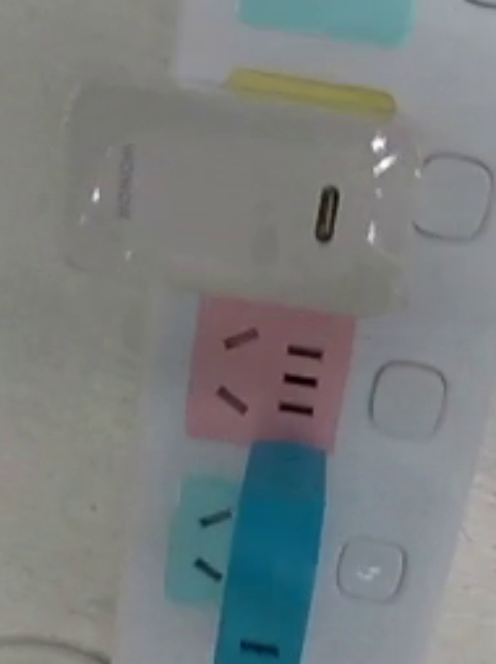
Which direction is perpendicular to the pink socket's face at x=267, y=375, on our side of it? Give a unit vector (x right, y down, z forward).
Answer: x=-0.09, y=0.19, z=-0.98
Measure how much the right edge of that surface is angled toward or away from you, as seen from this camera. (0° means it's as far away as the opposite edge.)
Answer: 5° toward me
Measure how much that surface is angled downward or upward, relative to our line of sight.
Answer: 13° downward
